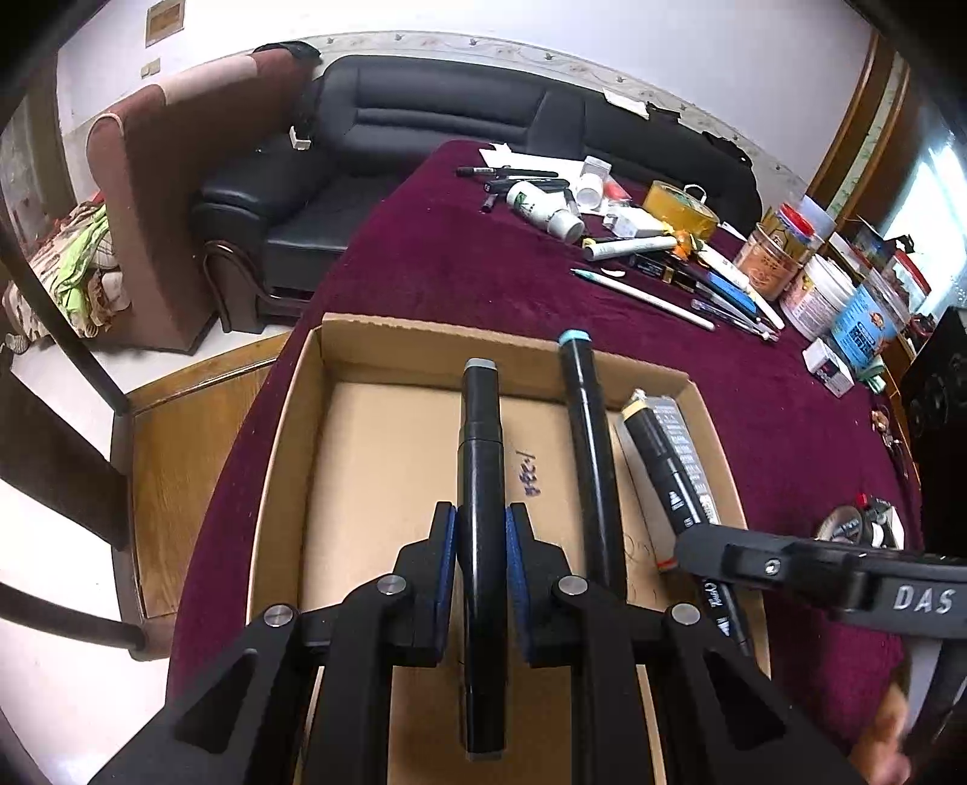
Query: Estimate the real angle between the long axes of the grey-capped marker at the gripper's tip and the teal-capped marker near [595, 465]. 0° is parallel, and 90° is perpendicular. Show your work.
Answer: Ends: upper [481, 358]; lower [485, 758]
Axis, lower to upper (right, down, forward): x=-0.01, y=-0.80, z=0.60
Other ends: upper [572, 329]; lower [607, 601]
Other axis, lower to upper: x=-0.06, y=-0.92, z=0.38
Result: 15 degrees
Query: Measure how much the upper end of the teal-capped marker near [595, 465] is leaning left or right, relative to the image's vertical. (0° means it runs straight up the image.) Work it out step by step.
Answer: Ends: upper [572, 329]; lower [607, 601]
Result: left by 7 degrees
